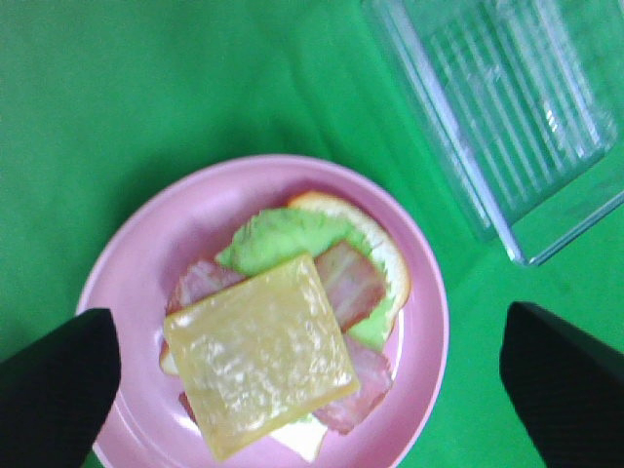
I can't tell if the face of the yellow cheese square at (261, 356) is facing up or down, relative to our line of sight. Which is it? Down.
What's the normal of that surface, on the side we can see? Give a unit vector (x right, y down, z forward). (0.17, 0.09, -0.98)
